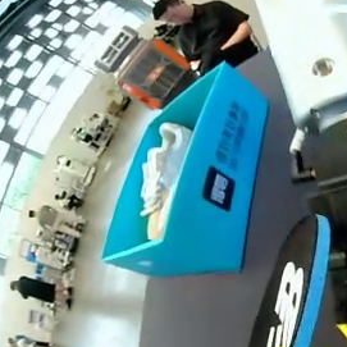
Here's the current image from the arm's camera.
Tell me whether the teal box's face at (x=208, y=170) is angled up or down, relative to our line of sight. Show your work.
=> Normal (right, down, forward): [0.51, -0.30, -0.80]
Result: up
